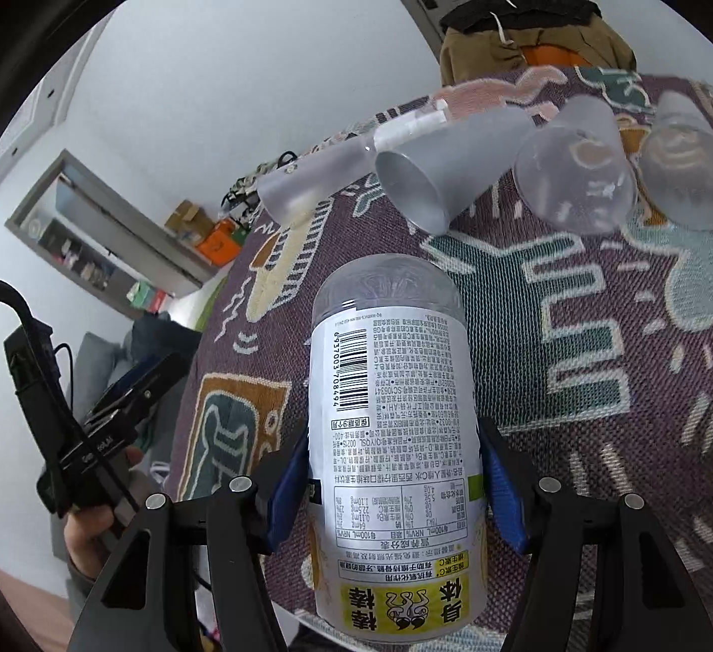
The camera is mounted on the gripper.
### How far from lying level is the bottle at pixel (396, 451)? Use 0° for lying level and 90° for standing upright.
7 degrees

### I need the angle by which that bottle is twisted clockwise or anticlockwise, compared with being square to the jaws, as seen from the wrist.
anticlockwise by 5 degrees

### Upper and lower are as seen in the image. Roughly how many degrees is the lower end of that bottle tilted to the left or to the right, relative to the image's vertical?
to the right by 4 degrees

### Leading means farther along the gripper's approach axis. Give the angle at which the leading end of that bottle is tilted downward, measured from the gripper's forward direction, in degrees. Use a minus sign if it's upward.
-52

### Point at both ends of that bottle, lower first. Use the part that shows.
(411, 643) and (381, 254)

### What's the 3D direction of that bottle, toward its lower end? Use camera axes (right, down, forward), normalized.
x=0.02, y=0.89, z=-0.46

